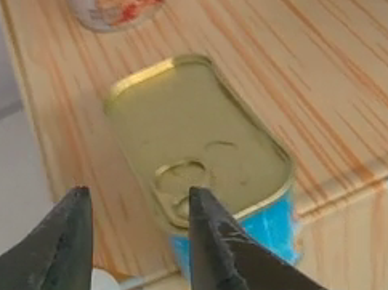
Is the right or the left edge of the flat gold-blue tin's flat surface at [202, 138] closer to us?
the right edge
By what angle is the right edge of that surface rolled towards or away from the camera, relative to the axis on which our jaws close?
towards the camera by 16 deg
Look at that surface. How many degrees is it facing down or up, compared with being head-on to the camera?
up by 46 deg
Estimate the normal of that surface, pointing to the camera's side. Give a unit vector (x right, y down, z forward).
[-0.23, -0.69, -0.68]
